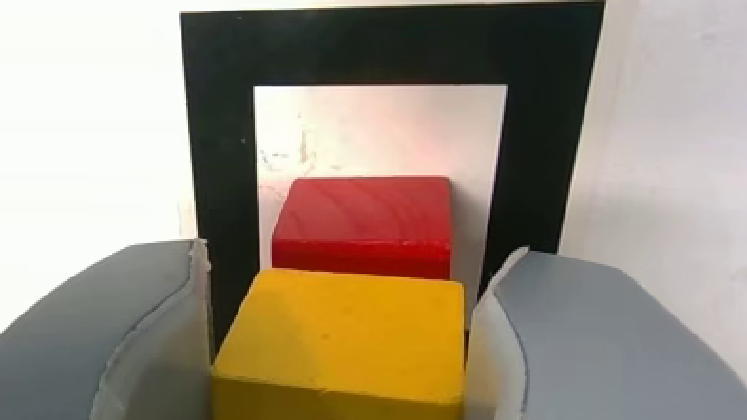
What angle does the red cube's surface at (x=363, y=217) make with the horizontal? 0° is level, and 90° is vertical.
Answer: 90°
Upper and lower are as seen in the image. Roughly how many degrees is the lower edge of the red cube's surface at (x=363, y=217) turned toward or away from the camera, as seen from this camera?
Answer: Toward by 66°
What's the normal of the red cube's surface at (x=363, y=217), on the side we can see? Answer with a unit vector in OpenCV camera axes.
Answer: [0.01, -0.92, -0.39]
